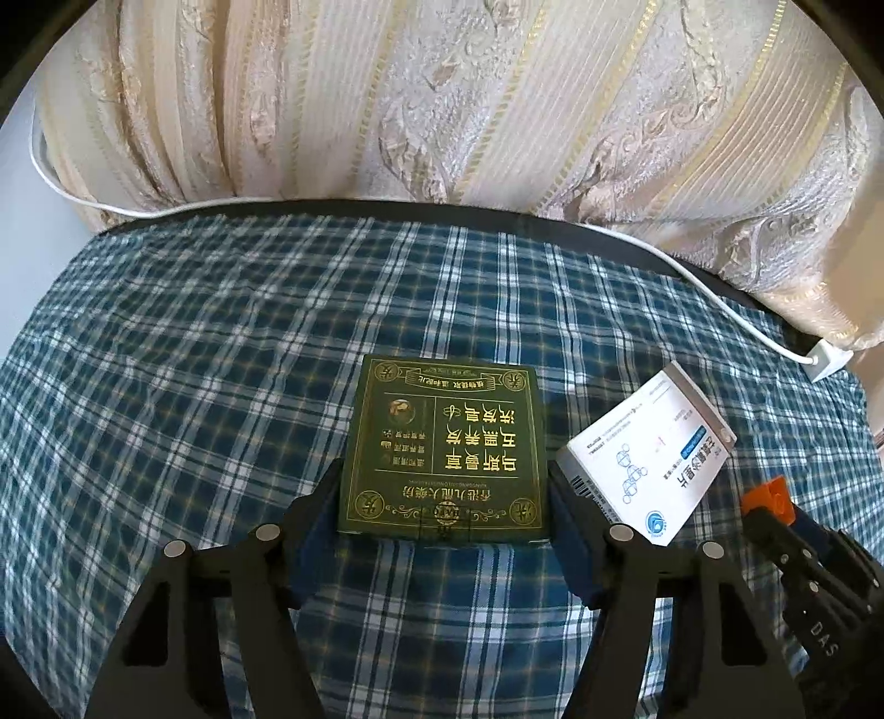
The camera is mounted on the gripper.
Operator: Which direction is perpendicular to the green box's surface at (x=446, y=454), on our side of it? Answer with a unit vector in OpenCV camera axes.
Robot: x=0.08, y=-0.58, z=-0.81
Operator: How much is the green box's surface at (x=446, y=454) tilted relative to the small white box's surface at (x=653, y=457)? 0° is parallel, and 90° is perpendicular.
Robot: 3°.
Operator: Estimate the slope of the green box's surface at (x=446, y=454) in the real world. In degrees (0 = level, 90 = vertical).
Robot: 3°.
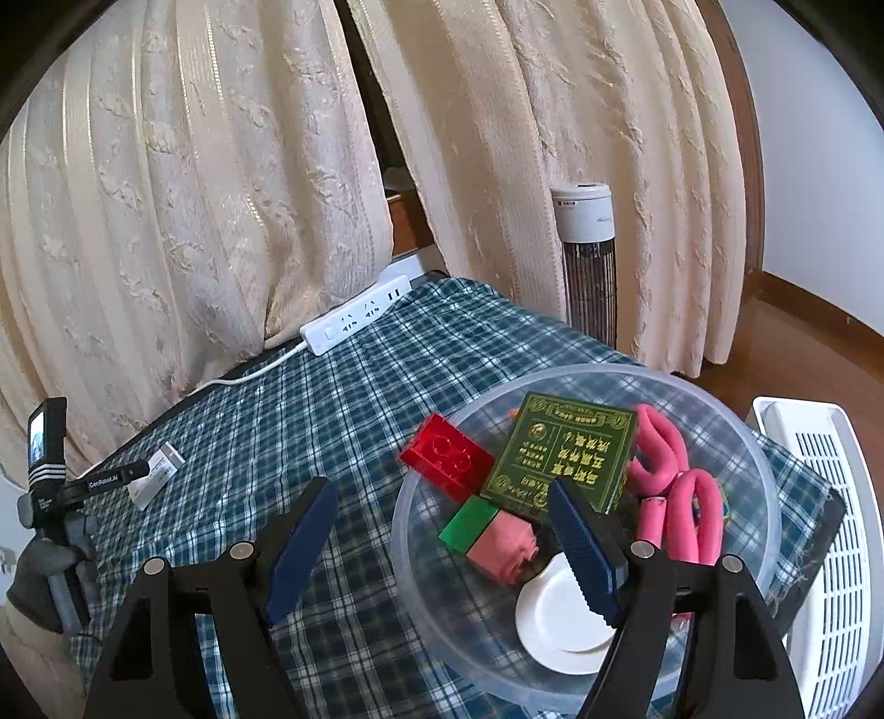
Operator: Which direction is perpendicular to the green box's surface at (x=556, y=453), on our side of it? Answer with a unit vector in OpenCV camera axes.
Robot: x=-0.48, y=-0.60, z=-0.64
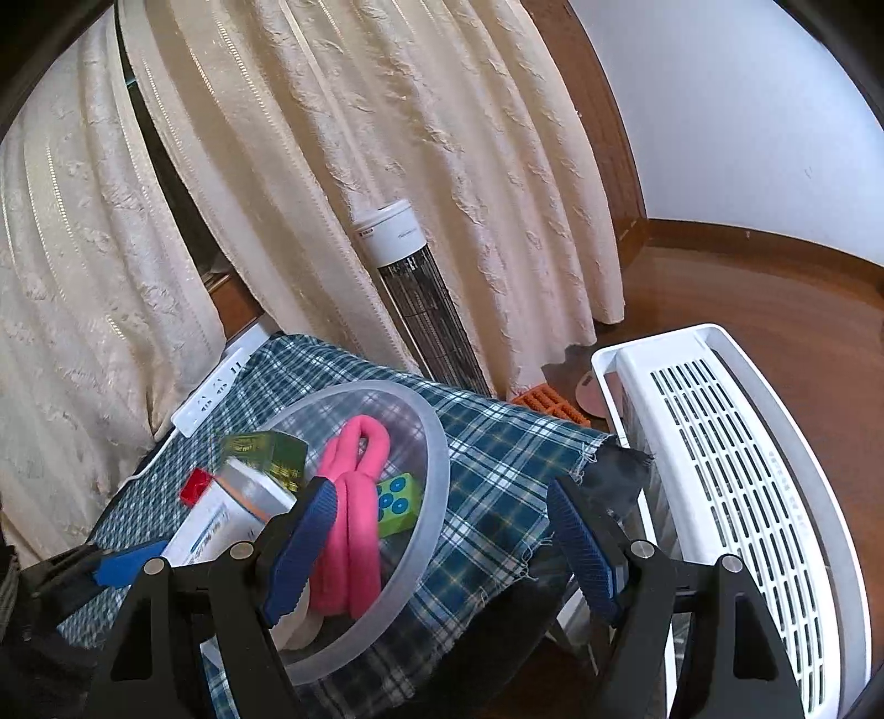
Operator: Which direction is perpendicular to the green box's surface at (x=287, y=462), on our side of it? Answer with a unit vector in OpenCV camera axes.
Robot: x=0.84, y=-0.18, z=-0.51
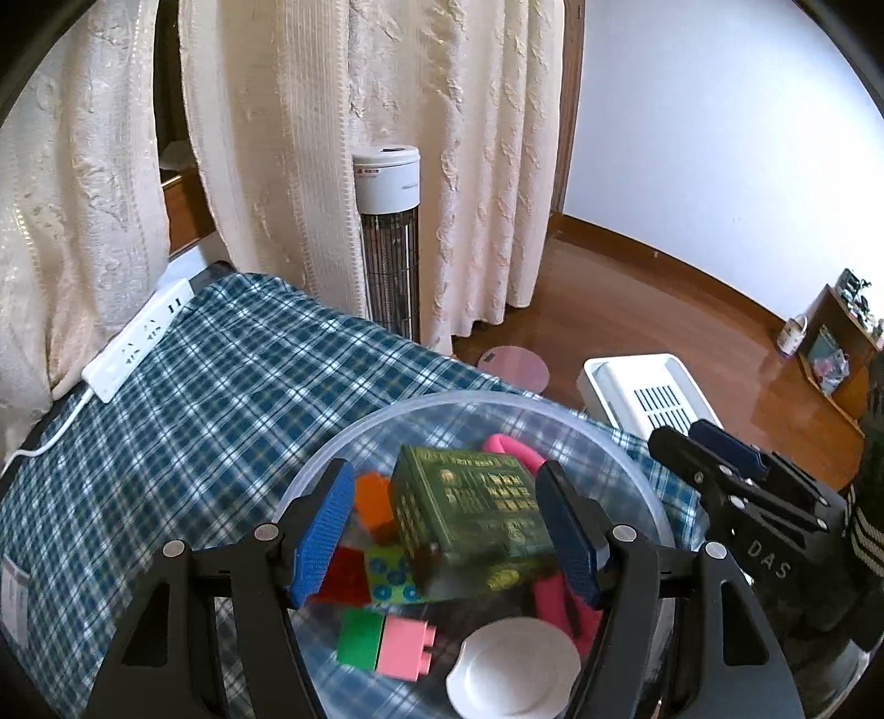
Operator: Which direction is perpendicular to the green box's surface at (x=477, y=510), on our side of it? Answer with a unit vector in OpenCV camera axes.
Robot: x=0.30, y=-0.86, z=-0.42
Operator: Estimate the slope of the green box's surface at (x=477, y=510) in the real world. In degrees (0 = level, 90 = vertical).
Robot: 26°.
